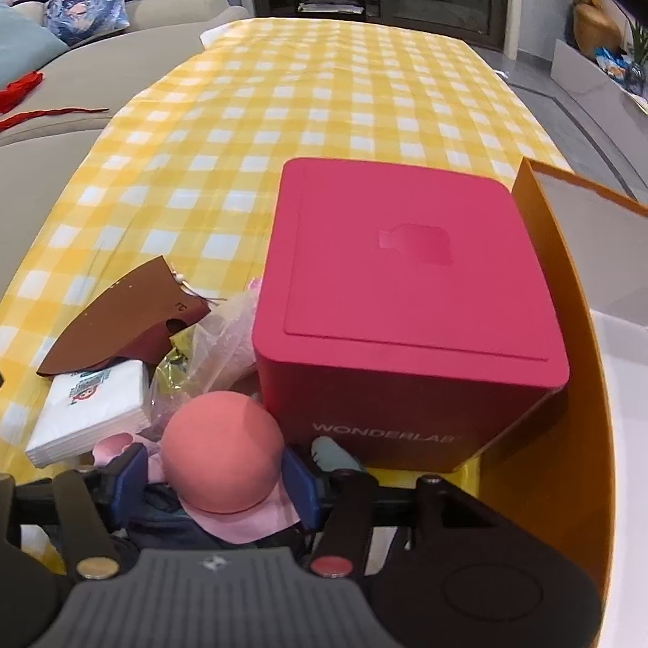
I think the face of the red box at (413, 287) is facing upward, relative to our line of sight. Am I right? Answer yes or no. yes
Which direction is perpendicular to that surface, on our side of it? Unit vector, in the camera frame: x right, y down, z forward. [0.03, -0.55, -0.83]
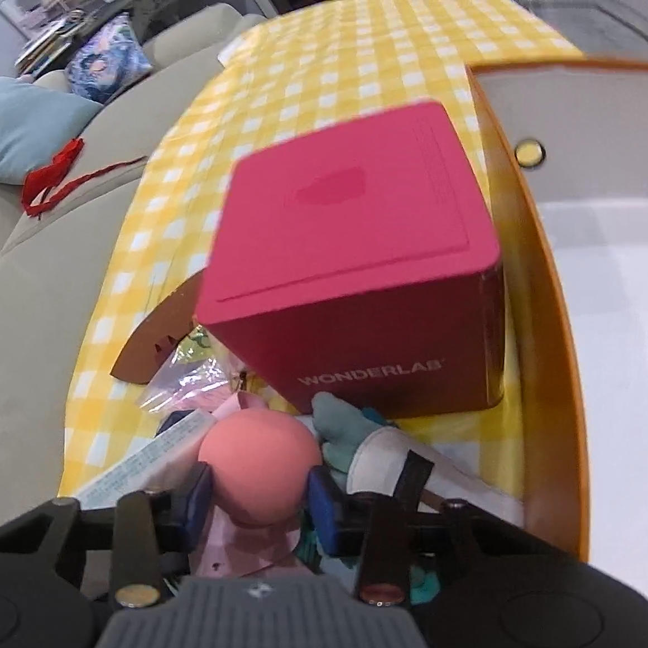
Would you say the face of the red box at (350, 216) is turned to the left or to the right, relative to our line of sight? left
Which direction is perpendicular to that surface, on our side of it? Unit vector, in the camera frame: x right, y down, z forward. [-0.37, -0.51, -0.77]
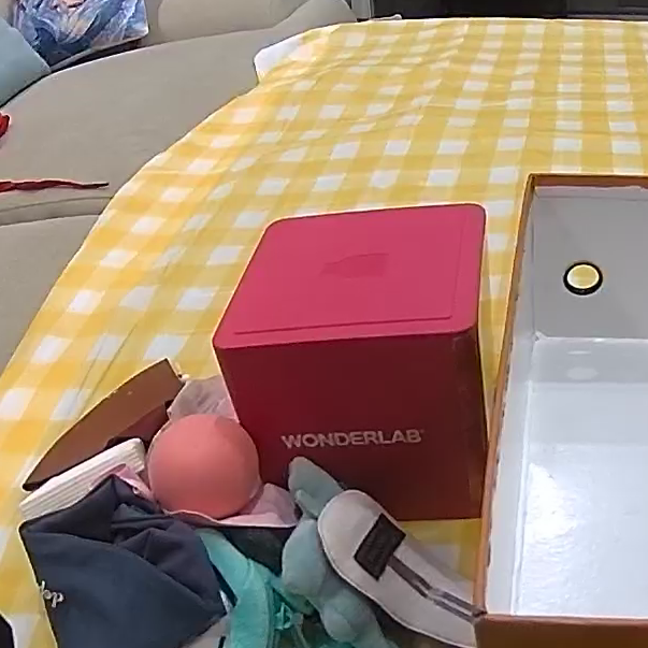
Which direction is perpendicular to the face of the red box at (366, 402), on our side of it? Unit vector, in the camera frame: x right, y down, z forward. [-0.19, 0.57, -0.80]
